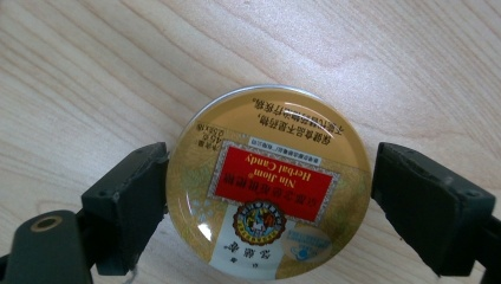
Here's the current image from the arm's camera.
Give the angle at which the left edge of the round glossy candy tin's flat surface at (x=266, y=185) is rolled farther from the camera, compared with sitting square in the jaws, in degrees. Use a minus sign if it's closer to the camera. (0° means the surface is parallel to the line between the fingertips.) 0
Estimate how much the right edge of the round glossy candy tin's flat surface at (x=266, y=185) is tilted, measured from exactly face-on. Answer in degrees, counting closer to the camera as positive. -4
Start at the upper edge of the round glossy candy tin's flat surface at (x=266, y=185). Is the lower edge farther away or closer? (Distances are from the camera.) Farther away.
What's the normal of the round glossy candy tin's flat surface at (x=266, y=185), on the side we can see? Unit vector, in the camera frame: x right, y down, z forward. x=0.01, y=0.22, z=-0.98
